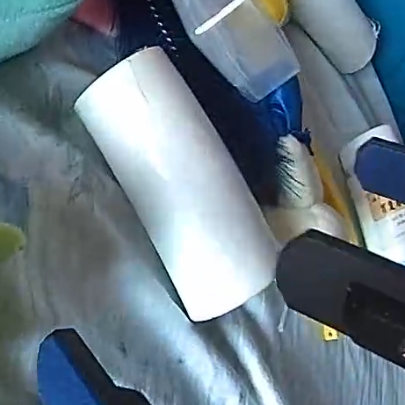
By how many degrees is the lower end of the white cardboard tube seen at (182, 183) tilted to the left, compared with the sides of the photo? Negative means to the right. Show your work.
Ends: lower (242, 303); upper (111, 67)
Result: -29

